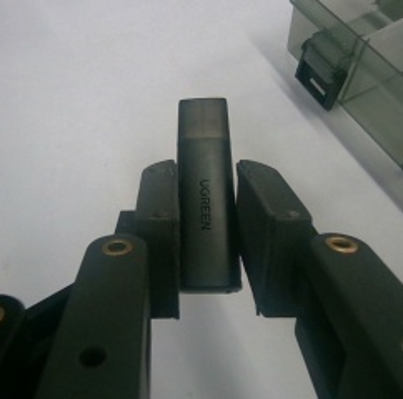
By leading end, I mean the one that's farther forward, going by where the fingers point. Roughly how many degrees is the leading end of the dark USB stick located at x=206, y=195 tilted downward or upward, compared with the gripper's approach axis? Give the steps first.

Ends: upper x=203, y=99; lower x=209, y=292
Axis, lower to upper (right, down, forward): (-0.02, -0.90, 0.44)
Fingers: (-0.06, -0.31, 0.95)
Result: up by 46°

